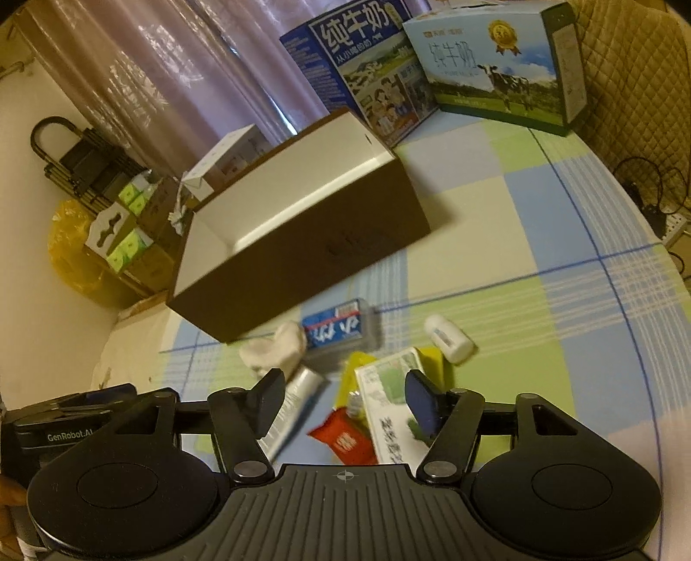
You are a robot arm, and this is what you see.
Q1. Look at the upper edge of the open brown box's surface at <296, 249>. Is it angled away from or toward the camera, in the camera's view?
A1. toward the camera

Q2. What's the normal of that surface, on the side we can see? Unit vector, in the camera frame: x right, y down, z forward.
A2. [0.22, 0.69, -0.69]

